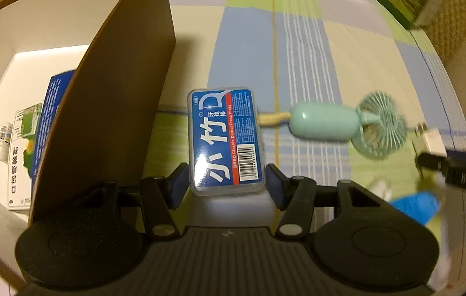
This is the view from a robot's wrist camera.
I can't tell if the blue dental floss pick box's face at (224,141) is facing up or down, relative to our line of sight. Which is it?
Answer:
Up
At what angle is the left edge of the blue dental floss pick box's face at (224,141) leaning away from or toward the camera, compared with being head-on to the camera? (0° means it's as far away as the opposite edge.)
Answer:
Away by 2 deg
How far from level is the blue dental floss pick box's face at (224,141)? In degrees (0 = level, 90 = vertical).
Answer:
4 deg
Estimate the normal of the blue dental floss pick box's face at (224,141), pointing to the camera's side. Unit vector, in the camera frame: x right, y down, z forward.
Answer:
x=0.00, y=-0.26, z=-0.97
